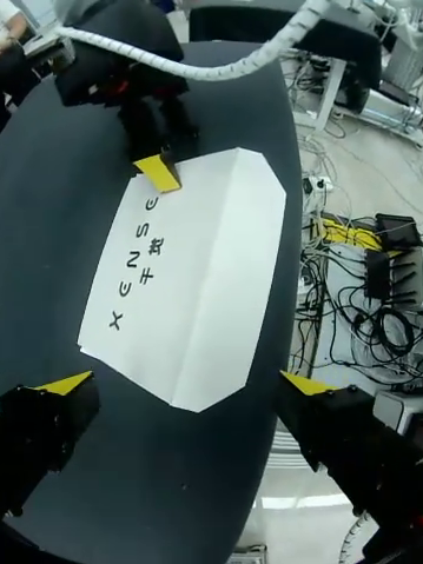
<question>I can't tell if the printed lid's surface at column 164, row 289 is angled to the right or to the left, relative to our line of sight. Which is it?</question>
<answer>left</answer>
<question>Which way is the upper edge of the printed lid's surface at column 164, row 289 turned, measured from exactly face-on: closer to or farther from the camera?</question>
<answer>farther</answer>
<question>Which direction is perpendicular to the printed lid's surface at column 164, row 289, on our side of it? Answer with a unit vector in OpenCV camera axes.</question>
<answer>(-0.50, -0.27, -0.82)</answer>
